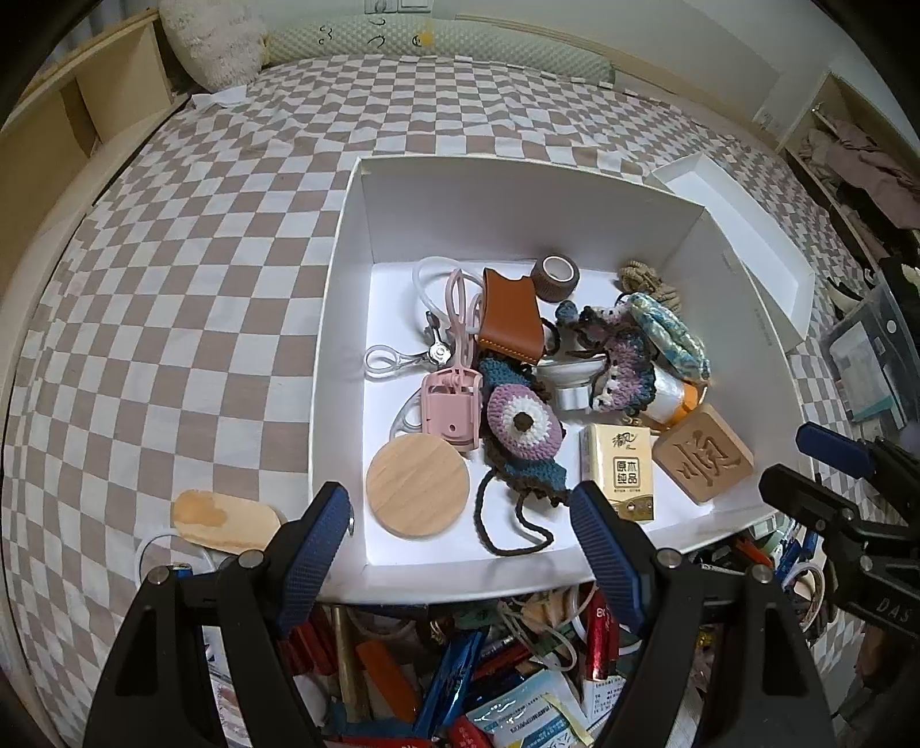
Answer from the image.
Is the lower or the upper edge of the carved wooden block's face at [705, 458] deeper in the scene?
lower
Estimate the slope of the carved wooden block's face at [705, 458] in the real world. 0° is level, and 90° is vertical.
68 deg
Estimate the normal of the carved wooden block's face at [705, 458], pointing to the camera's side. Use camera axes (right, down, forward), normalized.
(-0.60, 0.42, -0.68)
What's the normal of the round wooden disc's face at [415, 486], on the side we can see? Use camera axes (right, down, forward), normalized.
(0.10, -0.32, -0.94)
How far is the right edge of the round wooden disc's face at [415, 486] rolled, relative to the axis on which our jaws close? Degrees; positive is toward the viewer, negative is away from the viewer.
-4
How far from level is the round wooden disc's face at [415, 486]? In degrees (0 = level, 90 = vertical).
6 deg
